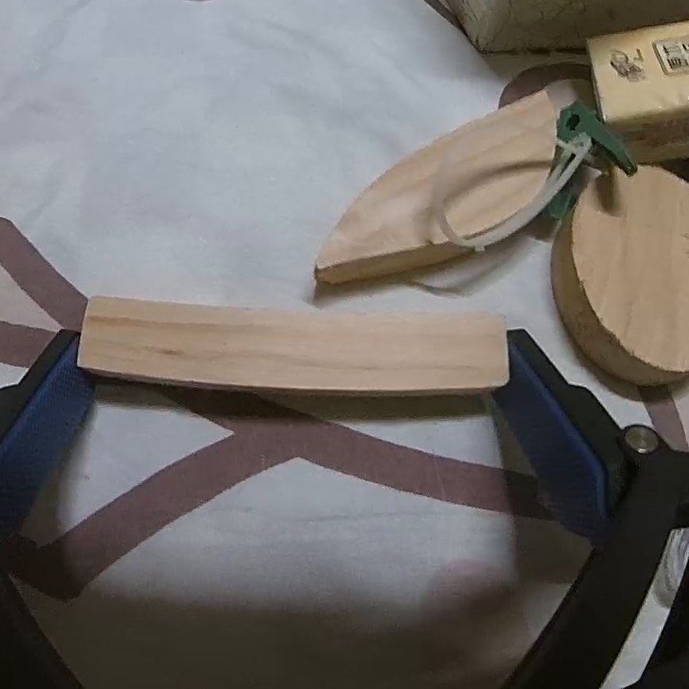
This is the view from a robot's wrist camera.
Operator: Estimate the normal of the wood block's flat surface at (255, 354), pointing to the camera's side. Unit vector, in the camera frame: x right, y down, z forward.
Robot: [0.09, -0.22, -0.97]
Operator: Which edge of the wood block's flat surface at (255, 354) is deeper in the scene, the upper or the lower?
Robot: Upper.
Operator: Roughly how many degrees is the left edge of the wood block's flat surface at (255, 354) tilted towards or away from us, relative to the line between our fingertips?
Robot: 2° away.
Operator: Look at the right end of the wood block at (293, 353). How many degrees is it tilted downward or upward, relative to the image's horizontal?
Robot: 2° down.
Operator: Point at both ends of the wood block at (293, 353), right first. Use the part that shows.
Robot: (507, 351) and (80, 333)
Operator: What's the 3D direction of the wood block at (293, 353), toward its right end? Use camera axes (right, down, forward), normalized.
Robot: [1.00, 0.03, 0.09]
